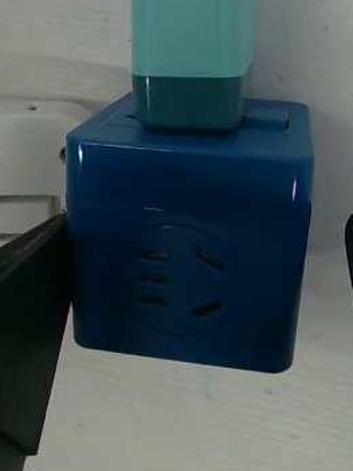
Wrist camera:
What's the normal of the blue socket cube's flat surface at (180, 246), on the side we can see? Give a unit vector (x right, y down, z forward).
x=-0.19, y=0.43, z=-0.88

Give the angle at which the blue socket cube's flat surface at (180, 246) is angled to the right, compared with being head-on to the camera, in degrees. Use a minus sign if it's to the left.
-12

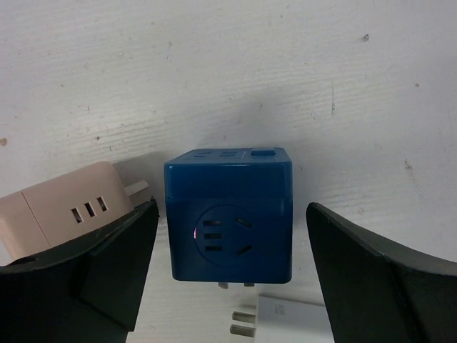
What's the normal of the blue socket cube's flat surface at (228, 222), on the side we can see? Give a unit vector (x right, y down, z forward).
x=-0.11, y=0.18, z=-0.98

